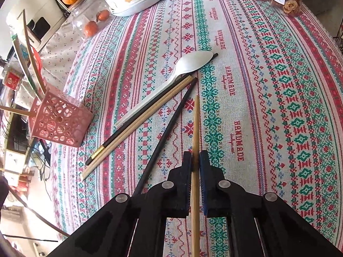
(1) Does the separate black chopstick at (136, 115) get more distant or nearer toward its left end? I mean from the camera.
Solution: More distant.
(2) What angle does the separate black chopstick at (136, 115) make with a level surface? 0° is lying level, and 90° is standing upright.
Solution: 1°.
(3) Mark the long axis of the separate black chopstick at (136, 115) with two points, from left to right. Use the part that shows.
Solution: (85, 164) and (193, 71)
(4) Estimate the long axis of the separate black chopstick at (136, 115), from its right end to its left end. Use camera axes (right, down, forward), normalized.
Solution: x=-0.78, y=0.61, z=0.15
